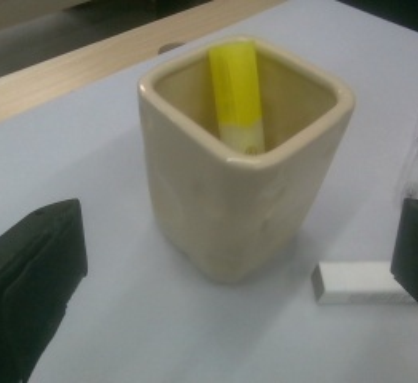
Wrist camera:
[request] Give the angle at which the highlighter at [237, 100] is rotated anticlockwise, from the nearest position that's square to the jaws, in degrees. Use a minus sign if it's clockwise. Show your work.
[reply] Ends: upper [233, 42]; lower [241, 155]
Axis, lower to upper (right, down, forward): [-0.10, -0.95, -0.30]
Fingers: [-0.01, -0.30, 0.95]
Result: 6
